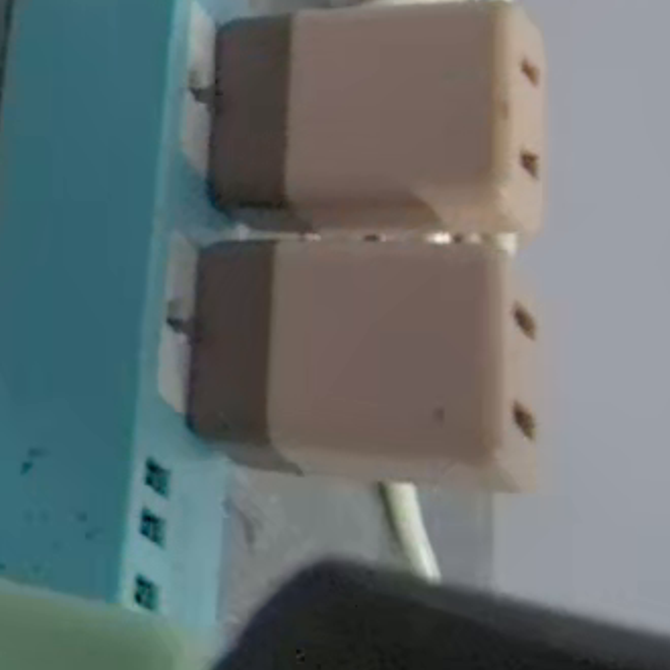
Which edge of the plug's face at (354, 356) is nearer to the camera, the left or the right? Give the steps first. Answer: Normal (right, down, forward): (-0.25, -0.28, -0.93)
Result: Right.
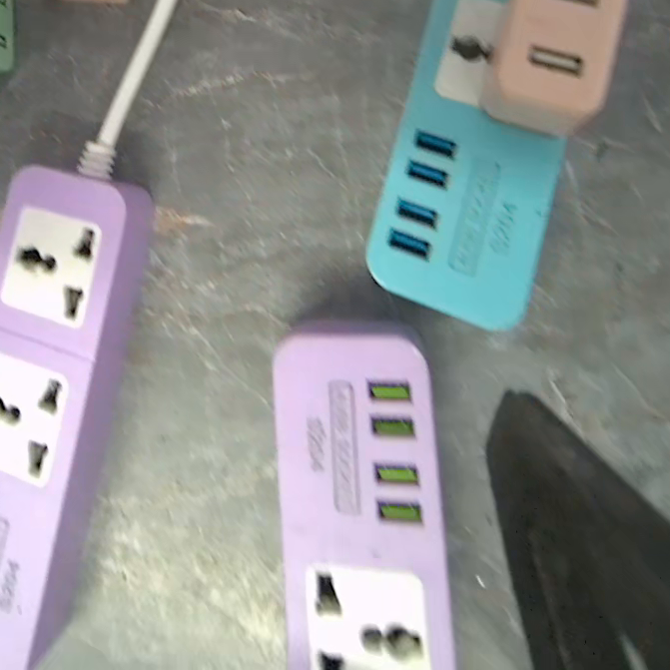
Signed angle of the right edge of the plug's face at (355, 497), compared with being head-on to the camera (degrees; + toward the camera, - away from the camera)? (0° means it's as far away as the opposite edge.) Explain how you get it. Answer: Normal (right, down, forward): (-0.08, 0.15, -0.99)
Result: 4
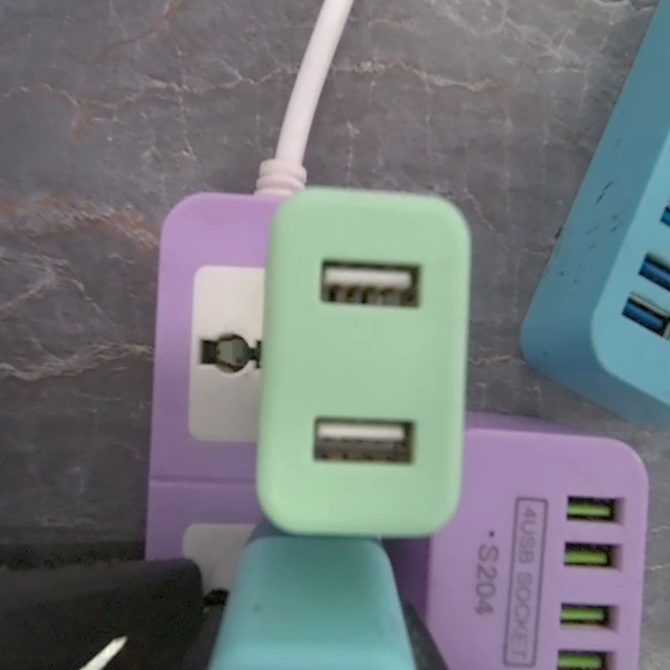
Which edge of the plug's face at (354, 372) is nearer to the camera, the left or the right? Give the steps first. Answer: Normal (right, down, forward): (0.13, -0.02, -0.99)
Result: Left.
